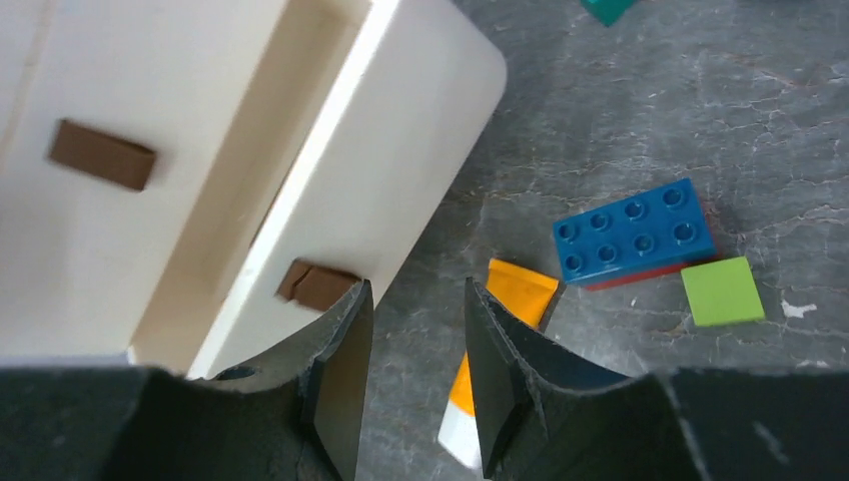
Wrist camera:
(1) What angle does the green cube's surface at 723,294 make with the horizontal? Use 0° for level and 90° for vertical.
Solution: 2 deg.
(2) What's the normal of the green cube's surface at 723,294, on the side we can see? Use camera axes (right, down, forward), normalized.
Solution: [-0.63, -0.16, -0.76]
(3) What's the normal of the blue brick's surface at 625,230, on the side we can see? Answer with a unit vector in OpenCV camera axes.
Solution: [-0.62, -0.17, -0.77]
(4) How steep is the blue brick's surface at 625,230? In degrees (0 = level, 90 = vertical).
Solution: 2 deg.
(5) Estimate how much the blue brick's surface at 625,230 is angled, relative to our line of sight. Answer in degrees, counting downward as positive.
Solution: -11
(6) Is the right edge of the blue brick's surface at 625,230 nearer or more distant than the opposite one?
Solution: Nearer.
